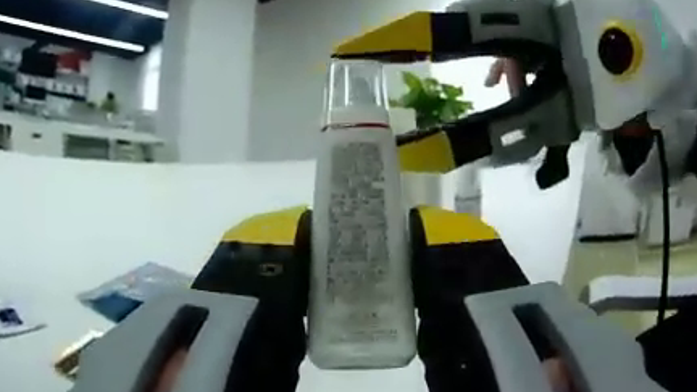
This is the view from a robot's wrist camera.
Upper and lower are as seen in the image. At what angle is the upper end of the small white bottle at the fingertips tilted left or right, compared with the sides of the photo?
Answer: left by 1 degree
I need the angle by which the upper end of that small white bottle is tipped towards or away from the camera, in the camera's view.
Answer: away by 36 degrees
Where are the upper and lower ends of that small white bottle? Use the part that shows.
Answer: (356, 61) and (361, 369)
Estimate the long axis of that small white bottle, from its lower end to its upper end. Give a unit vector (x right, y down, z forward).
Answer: x=0.01, y=-0.85, z=0.53
